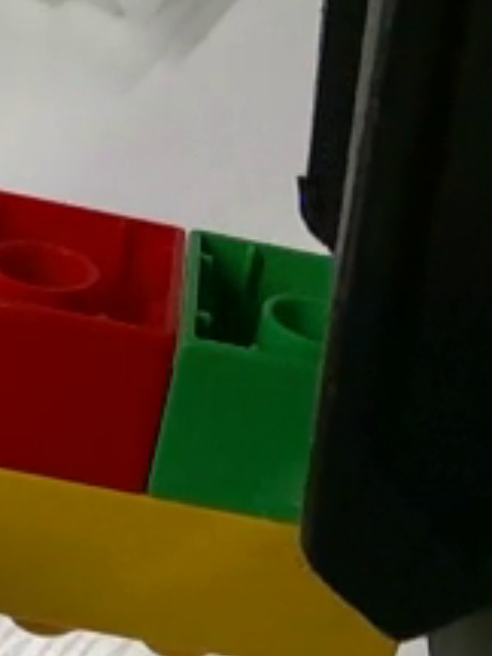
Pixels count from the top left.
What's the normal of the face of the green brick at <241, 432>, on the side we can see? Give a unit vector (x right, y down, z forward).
x=0.02, y=0.43, z=-0.90

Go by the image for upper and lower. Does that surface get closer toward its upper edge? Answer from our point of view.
yes

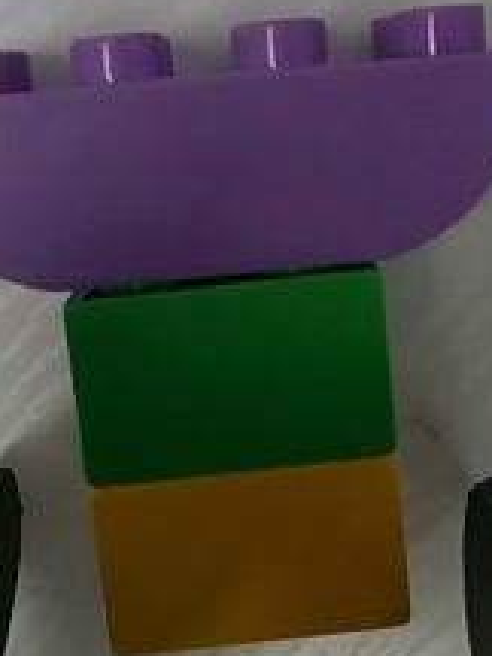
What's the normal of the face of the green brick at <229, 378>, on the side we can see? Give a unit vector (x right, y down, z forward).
x=0.01, y=0.25, z=-0.97

